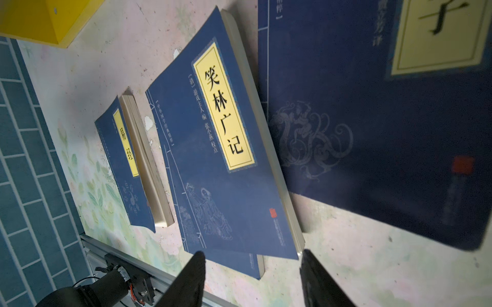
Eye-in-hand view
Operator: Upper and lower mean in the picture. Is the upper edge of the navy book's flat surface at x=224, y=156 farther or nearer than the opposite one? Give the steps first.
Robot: Normal (right, down, forward): [-0.58, 0.25, -0.77]
Result: nearer
